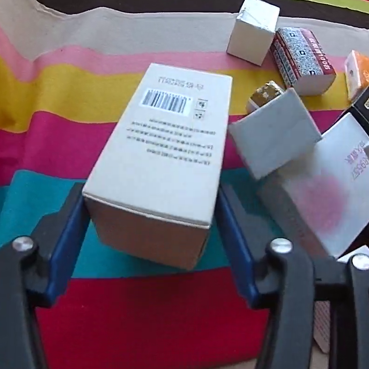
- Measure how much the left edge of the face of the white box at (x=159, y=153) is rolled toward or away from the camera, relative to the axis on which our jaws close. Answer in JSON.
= {"direction": "away", "degrees": 1}
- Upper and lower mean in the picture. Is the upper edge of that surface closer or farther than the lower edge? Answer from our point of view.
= farther
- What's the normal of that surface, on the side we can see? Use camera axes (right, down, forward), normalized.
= (0.09, -0.48, -0.88)
